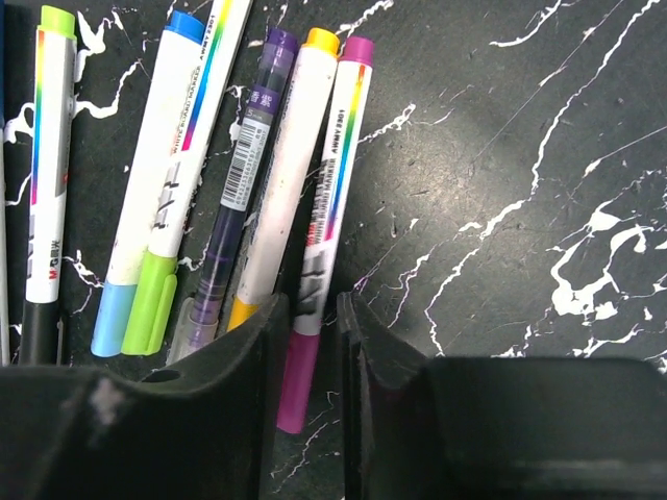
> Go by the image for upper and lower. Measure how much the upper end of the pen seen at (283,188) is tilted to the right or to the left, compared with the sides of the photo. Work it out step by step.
Ends: upper (323,30); lower (247,333)
Result: Right by 14 degrees
